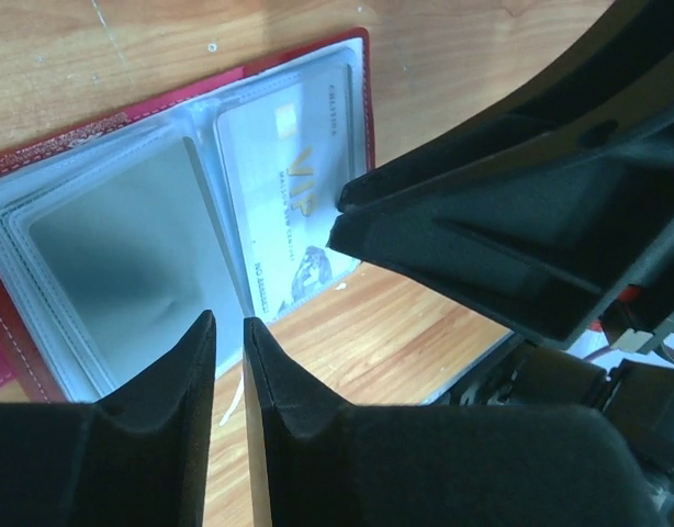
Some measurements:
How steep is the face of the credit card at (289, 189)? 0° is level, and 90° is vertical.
0°

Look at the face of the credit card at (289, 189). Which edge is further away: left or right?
the right edge

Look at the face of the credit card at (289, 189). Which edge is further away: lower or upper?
the lower edge

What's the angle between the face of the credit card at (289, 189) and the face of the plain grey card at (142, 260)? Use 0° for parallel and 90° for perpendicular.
2°

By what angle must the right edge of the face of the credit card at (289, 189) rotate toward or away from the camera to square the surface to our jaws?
turn it toward the camera by 37°

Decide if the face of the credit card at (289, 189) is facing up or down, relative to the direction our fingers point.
up

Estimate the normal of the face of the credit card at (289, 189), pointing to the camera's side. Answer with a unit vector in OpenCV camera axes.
x=0.74, y=0.34, z=-0.58

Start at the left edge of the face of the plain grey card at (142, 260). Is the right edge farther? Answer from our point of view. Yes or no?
yes

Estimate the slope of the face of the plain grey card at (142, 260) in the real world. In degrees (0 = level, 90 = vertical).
2°

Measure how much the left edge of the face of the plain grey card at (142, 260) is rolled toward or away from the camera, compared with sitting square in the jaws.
toward the camera by 39°

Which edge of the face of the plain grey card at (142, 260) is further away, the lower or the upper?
the lower edge

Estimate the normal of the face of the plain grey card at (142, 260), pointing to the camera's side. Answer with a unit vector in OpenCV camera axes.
x=0.76, y=0.31, z=-0.57

